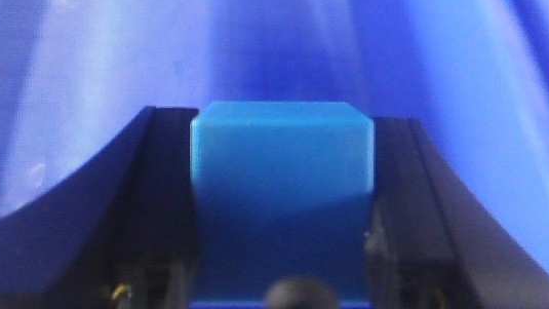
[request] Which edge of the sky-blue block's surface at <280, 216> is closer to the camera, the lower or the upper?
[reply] the upper edge
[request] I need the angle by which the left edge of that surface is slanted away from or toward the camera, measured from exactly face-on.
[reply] toward the camera by 5°
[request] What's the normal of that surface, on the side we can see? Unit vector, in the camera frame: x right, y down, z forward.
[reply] [0.07, 0.32, -0.94]
